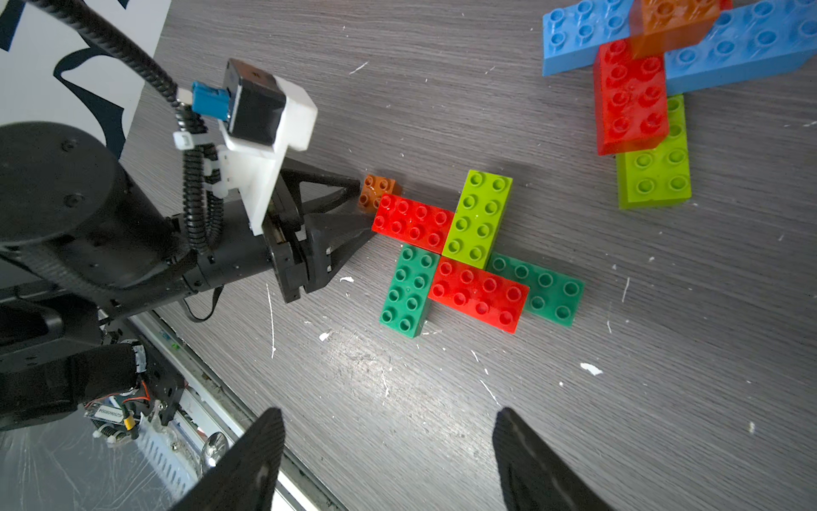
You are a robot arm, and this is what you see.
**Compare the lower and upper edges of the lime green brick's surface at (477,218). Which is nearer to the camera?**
The lower edge

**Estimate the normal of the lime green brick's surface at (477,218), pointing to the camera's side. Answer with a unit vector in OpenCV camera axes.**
(-0.23, -0.10, -0.97)

